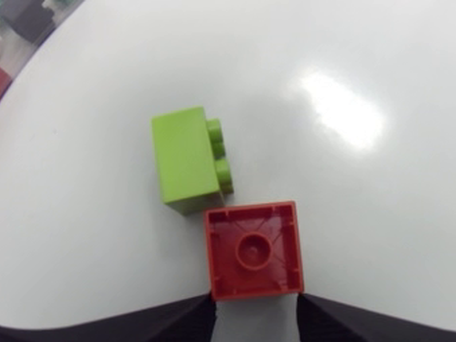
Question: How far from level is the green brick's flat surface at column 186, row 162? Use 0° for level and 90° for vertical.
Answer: 1 degree

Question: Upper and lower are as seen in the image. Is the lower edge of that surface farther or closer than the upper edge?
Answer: closer

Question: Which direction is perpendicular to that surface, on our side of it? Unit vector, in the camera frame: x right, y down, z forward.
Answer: (-0.05, -0.28, -0.96)

